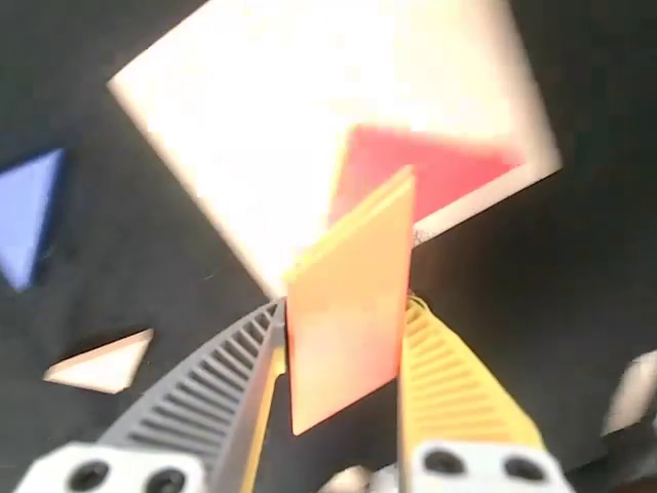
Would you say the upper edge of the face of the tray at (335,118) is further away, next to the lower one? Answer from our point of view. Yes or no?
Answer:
no
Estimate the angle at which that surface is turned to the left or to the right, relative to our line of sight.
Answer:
0 deg
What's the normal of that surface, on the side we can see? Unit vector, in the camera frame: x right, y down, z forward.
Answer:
(-0.01, 0.50, -0.87)
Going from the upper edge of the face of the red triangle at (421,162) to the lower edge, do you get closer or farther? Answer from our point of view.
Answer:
farther
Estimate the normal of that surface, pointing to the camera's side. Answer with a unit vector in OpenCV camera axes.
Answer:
(0.00, 0.50, -0.87)
